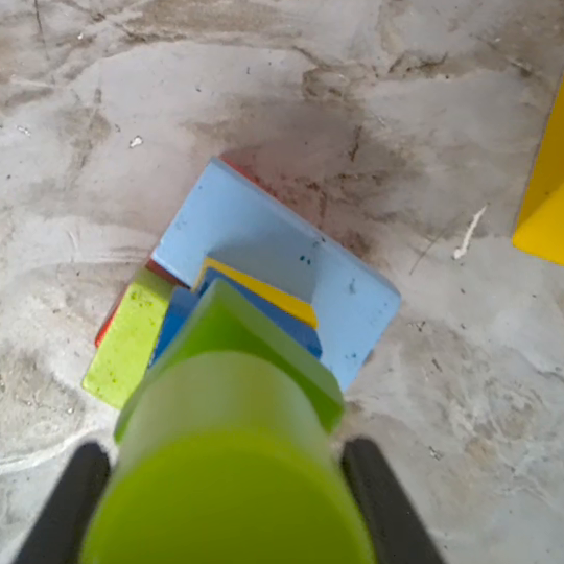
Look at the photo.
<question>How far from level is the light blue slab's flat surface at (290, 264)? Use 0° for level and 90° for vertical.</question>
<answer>1°.</answer>
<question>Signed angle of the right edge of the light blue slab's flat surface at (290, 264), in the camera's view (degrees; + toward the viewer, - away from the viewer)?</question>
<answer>-5</answer>
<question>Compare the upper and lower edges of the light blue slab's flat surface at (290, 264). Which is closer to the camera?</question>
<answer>Upper.</answer>
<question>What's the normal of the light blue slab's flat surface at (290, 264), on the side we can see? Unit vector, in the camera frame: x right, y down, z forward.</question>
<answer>[0.06, 0.25, -0.97]</answer>
